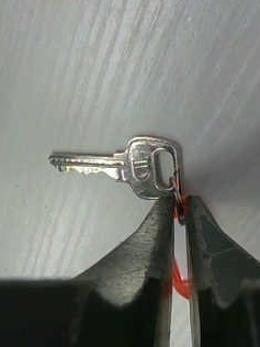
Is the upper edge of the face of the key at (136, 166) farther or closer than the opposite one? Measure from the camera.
closer
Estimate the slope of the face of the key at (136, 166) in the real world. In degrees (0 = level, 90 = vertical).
1°
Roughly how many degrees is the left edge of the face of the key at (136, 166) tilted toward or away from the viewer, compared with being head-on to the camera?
away by 24°
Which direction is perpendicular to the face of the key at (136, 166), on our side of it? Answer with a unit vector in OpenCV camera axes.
[-0.38, 0.46, -0.80]
